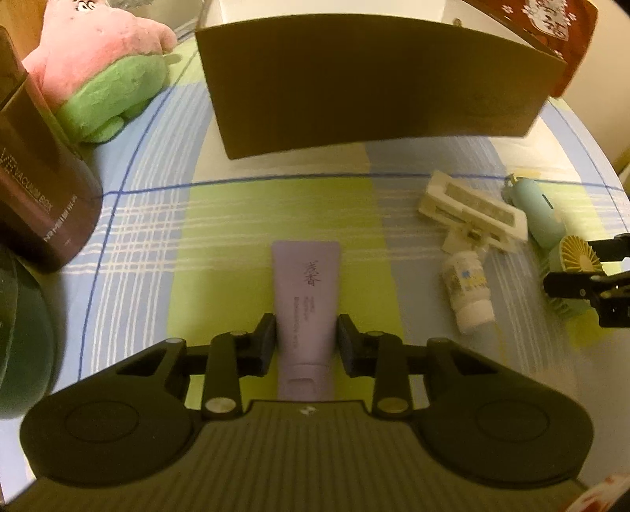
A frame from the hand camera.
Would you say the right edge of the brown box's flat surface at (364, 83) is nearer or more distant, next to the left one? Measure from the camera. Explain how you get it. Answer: Normal (right, down, forward): [0.21, 0.89, -0.40]
Result: More distant
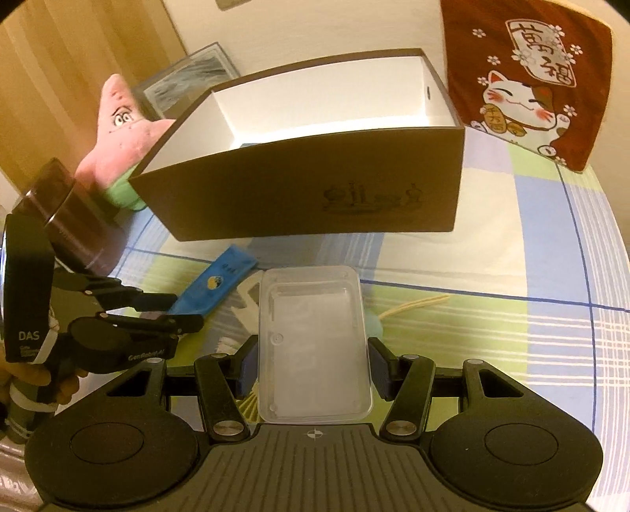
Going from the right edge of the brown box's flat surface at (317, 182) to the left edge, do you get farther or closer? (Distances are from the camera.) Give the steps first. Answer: Normal (right, down, forward): [-0.15, 0.82, -0.55]
Result: Farther
